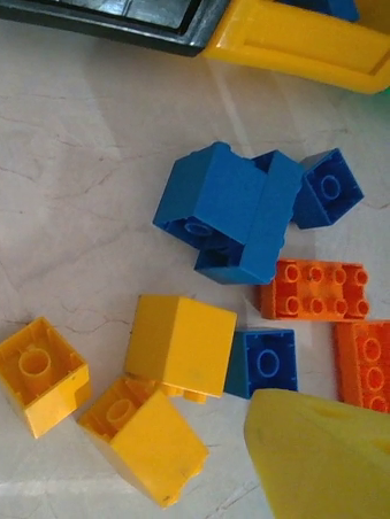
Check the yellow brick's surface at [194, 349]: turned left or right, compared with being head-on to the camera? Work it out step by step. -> Normal (right, down, forward): [0.59, -0.07, -0.81]
Result: Right
